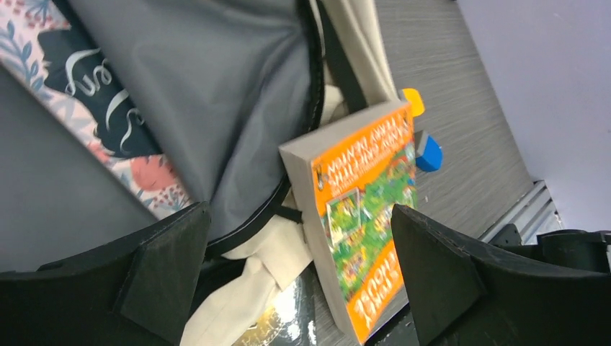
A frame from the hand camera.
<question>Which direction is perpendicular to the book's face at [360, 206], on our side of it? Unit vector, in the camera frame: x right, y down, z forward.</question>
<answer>[0.66, 0.16, -0.73]</answer>
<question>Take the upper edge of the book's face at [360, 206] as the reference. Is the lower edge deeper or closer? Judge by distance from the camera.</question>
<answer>deeper</answer>
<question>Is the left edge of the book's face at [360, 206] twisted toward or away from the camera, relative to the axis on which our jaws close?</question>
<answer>toward</answer>
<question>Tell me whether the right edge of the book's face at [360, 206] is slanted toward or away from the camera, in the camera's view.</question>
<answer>away</answer>
